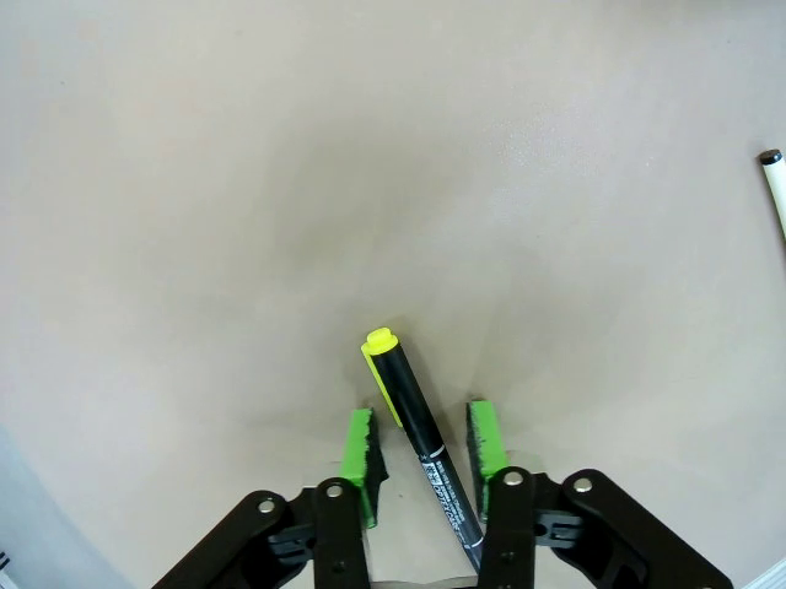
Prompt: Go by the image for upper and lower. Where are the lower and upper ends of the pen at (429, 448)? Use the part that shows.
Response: (485, 566) and (374, 330)

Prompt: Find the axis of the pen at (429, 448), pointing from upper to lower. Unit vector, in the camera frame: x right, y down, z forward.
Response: x=0.39, y=0.90, z=0.21

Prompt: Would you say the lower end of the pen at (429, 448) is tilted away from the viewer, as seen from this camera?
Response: Yes.

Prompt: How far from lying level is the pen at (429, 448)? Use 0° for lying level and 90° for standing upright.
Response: 0°.

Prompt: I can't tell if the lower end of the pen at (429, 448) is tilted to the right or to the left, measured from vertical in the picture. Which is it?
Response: Right.

